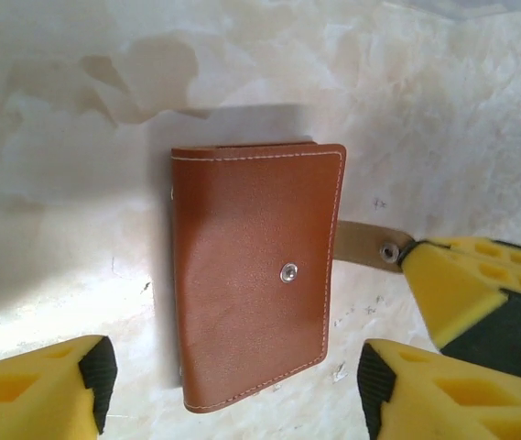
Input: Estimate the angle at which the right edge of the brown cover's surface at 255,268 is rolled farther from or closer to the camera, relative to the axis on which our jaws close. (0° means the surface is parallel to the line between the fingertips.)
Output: 31° farther from the camera
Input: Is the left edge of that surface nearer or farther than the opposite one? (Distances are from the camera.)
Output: nearer
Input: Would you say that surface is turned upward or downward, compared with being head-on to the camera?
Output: downward
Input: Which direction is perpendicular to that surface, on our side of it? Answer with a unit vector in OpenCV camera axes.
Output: [0.57, 0.25, -0.79]
